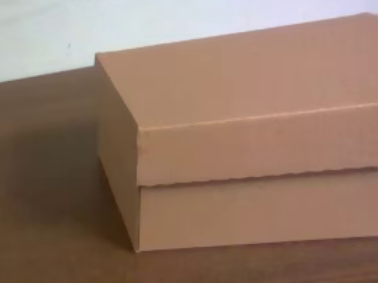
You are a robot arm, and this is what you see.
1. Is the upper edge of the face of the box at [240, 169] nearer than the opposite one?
yes
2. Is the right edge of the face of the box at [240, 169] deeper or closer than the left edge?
deeper
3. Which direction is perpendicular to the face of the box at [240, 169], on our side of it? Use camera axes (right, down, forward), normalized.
x=0.32, y=0.58, z=-0.75
